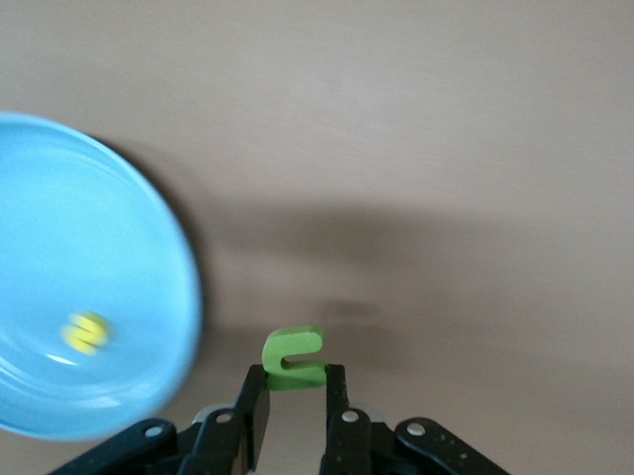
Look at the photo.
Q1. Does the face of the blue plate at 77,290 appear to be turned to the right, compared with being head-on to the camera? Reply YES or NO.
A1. NO

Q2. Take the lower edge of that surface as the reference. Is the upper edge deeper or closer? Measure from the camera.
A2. Closer.

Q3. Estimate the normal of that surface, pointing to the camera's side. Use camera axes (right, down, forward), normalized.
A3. (-0.12, 0.17, -0.98)

